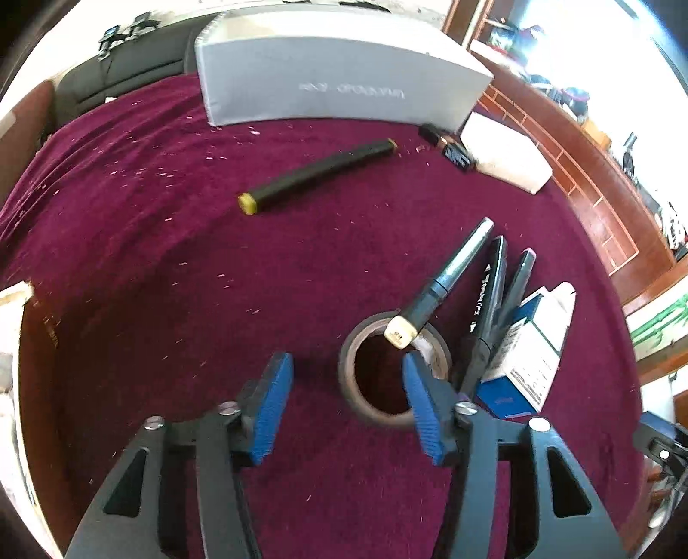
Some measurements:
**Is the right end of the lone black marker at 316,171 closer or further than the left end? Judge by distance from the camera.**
further

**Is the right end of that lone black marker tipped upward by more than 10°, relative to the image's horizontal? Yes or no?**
yes

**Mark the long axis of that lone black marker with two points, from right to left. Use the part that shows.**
397,143 and 239,207

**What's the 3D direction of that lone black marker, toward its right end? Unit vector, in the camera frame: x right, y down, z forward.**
(0.74, -0.52, 0.43)

